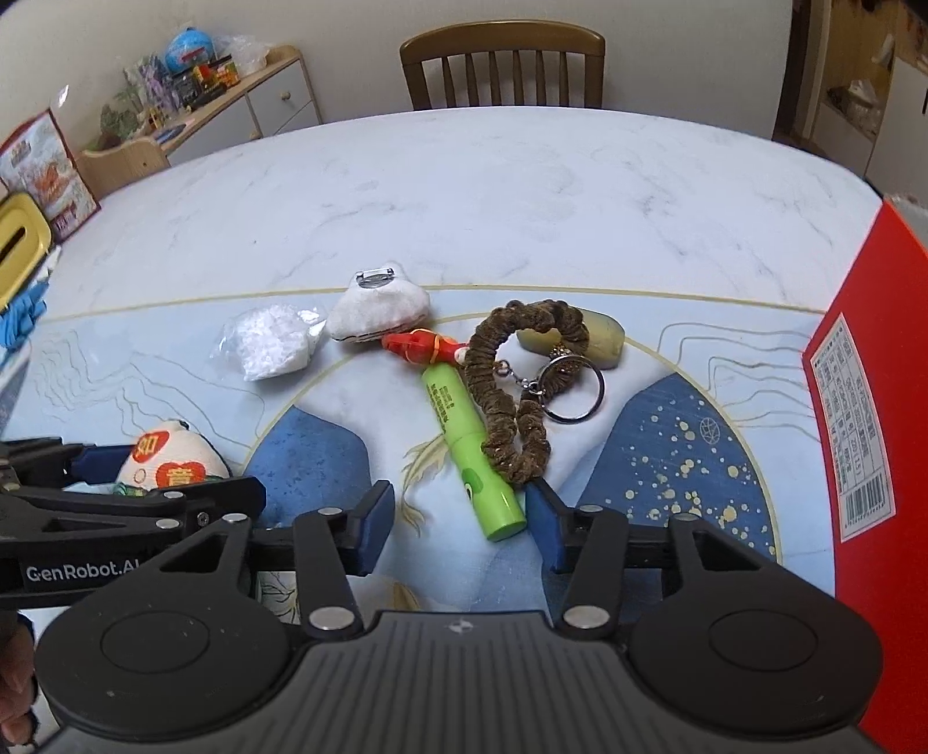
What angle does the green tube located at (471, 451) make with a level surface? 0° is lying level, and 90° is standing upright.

2°

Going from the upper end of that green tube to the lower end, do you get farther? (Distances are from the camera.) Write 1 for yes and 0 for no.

0

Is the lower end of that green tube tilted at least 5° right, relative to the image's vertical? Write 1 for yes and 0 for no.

1

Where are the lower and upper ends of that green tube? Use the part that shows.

(507, 537) and (435, 364)

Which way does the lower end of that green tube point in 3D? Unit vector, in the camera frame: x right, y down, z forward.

[0.33, 0.72, -0.61]

